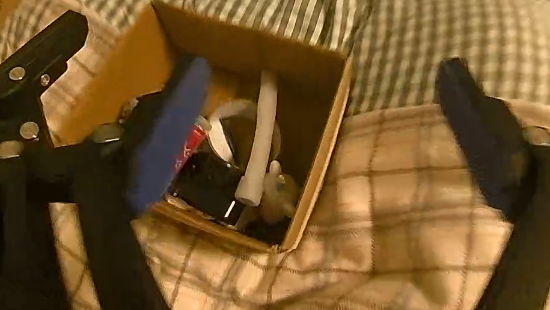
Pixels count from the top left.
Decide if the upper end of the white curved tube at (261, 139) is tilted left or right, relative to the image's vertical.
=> right
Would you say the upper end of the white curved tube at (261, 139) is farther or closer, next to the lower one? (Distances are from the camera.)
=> farther
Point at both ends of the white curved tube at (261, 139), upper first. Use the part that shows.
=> (273, 72) and (250, 205)
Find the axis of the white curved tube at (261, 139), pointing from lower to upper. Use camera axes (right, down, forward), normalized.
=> (0.12, -0.84, 0.53)
